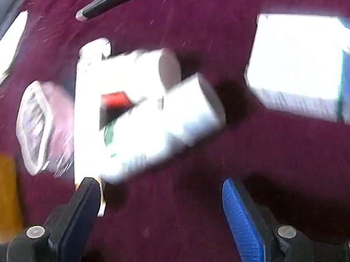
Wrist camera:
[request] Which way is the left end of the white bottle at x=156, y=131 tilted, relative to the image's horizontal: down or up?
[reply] down
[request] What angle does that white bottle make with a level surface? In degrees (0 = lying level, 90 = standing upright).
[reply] 4°
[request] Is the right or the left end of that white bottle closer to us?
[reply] right
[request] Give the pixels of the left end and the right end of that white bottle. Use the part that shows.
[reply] x=95, y=167 and x=216, y=94
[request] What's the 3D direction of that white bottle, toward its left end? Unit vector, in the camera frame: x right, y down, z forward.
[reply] (-0.81, 0.48, 0.35)
